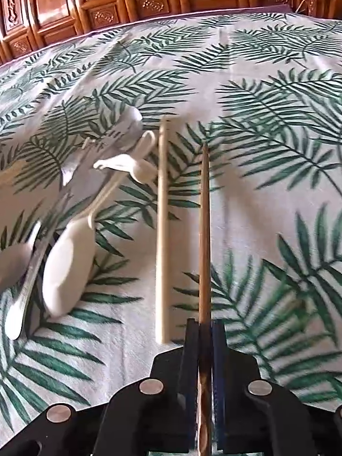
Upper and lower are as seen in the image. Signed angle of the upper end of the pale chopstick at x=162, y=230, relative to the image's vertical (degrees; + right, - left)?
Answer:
0
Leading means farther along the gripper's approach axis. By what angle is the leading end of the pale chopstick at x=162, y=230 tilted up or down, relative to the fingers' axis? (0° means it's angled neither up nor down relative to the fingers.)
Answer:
Up by 45 degrees.
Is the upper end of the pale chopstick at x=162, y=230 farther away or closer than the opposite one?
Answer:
Farther away.
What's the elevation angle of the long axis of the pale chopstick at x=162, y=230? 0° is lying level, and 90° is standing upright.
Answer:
1 degree.
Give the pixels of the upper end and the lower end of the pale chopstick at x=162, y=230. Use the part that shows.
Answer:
x=165, y=118 and x=163, y=343
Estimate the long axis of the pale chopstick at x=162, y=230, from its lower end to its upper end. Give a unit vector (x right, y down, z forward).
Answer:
(-0.01, -0.81, 0.59)
